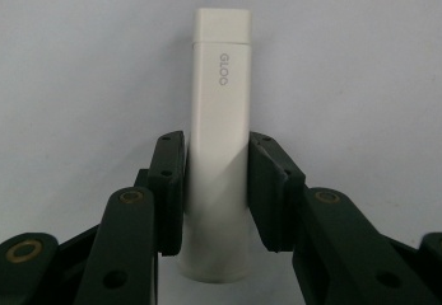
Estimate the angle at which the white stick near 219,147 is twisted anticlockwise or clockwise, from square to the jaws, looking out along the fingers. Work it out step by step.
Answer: Ends: upper 222,9; lower 215,282
Axis, lower to upper (right, down, forward): [0.02, -1.00, 0.04]
Fingers: [-0.08, -0.32, 0.94]
Result: clockwise by 1 deg
